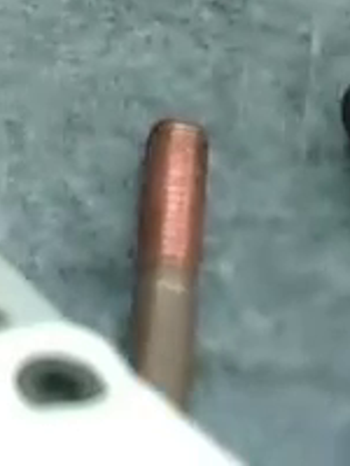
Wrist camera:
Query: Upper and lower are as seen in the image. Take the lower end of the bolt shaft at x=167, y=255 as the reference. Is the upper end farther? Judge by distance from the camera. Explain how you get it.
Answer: Ends: upper x=174, y=119; lower x=160, y=401
Axis, lower to upper (right, down, forward): x=0.09, y=-0.91, z=0.41
Result: Yep
